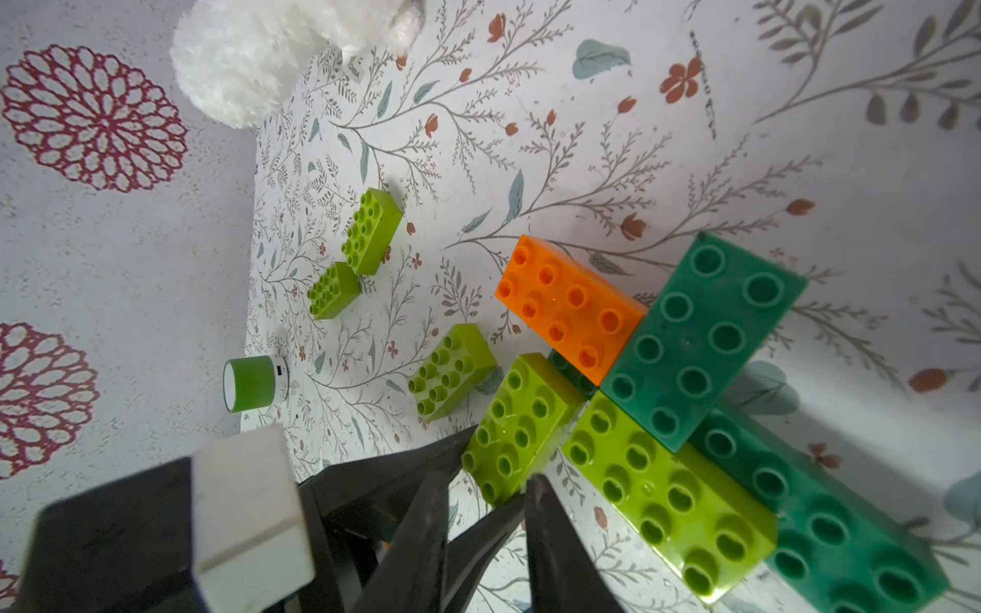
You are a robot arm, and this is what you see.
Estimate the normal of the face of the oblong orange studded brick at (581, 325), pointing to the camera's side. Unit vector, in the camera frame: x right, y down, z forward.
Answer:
(-0.67, -0.04, -0.74)
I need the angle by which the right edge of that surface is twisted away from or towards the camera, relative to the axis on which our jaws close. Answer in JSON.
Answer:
{"direction": "towards", "degrees": 42}
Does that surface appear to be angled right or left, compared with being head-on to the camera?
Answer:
left
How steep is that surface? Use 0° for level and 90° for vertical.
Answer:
3 degrees
